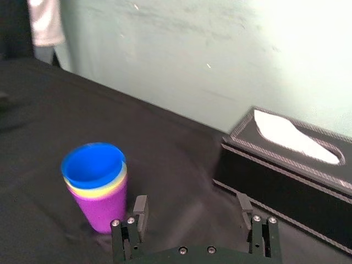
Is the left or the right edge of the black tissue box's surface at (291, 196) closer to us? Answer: right
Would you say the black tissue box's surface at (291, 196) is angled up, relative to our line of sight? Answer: no
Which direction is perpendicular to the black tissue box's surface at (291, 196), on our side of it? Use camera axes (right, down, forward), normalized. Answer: (-0.58, 0.46, -0.67)
